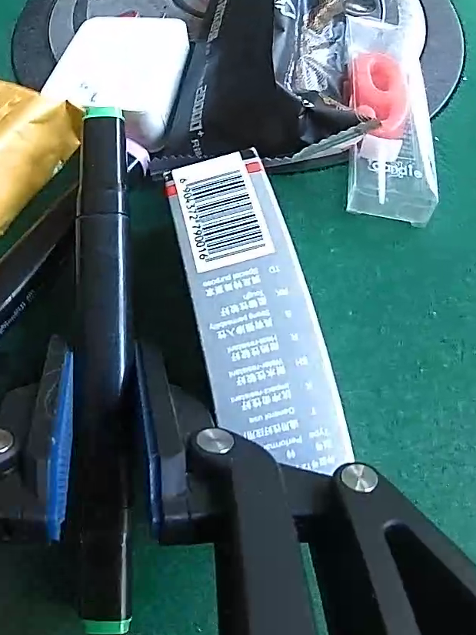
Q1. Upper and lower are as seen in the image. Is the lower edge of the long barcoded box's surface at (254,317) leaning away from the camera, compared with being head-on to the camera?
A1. Nope.

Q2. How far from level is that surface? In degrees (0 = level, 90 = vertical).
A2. 2°.

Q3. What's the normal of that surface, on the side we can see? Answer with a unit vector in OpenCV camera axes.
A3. [-0.04, -0.35, -0.94]

